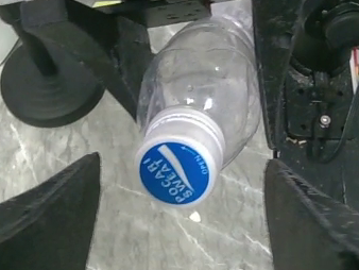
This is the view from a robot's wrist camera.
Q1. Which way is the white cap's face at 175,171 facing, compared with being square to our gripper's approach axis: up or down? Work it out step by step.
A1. Normal (right, down, forward): x=-0.18, y=0.39, z=-0.90
Fingers: x=0.04, y=-0.80, z=0.60
Result: Up.

